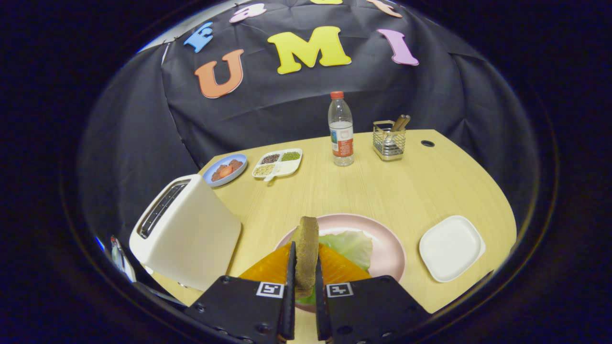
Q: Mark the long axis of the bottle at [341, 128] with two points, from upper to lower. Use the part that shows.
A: [337, 91] and [342, 166]
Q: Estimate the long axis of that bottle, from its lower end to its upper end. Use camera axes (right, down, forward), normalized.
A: x=-0.14, y=-0.85, z=-0.50
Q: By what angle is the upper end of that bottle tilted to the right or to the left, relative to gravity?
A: 3° right.
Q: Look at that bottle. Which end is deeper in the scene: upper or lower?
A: Lower.
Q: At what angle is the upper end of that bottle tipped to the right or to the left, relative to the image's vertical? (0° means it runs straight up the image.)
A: 4° left.
